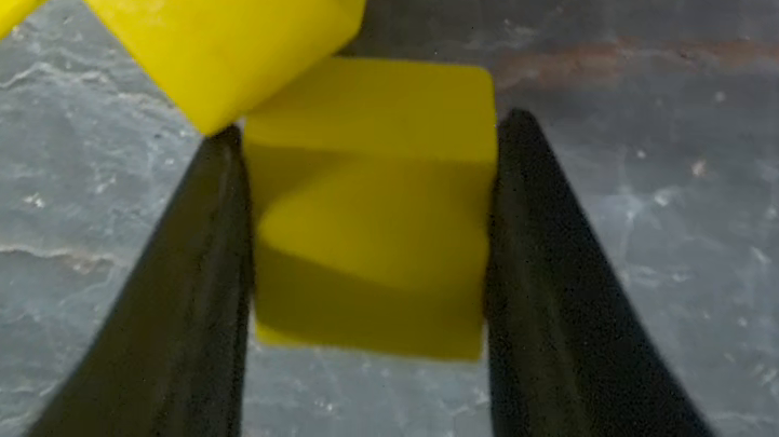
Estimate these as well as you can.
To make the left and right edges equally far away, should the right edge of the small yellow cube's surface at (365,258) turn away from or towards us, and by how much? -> turn it away from us by 7°
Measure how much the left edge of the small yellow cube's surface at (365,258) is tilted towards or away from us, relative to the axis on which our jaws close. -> away by 5°
